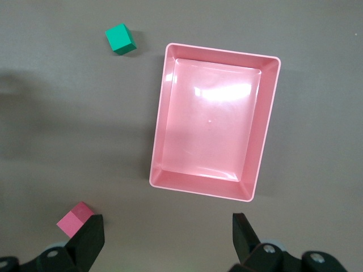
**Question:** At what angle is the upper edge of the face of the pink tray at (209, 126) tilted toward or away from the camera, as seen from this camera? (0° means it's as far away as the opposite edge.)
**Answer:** Toward the camera by 7 degrees.

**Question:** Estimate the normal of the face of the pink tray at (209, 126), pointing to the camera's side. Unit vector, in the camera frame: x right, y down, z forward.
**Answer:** [-0.08, 0.16, -0.98]

